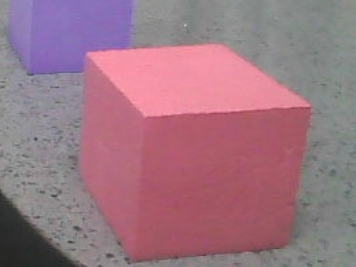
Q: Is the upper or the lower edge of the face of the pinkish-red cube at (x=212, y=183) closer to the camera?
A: upper
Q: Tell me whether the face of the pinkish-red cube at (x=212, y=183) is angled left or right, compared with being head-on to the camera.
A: right
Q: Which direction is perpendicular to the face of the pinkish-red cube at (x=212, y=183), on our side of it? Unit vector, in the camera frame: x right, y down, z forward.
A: (0.40, 0.47, -0.79)
